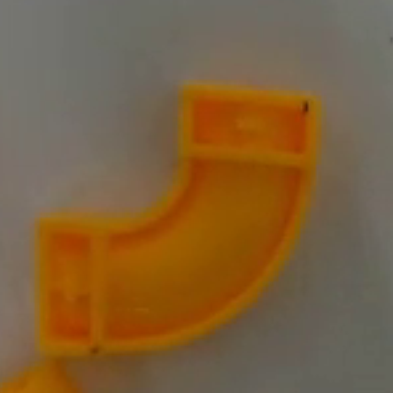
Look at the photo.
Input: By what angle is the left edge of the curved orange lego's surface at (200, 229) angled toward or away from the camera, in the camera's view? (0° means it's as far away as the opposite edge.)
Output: 2° away
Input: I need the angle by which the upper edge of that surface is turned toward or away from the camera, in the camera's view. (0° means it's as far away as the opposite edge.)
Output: 8° toward
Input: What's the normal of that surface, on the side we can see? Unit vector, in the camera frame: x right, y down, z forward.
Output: (-0.03, 0.11, -0.99)
